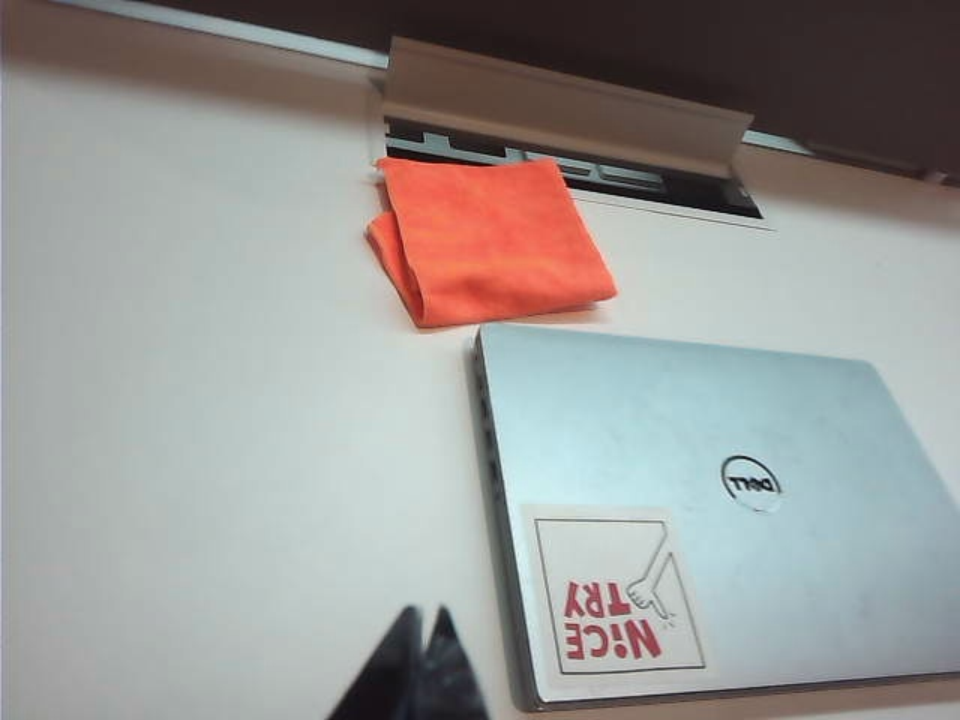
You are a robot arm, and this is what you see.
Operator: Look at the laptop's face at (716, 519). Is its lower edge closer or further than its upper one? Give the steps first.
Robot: Normal (right, down, forward): [0.27, -0.63, -0.73]
Result: Closer
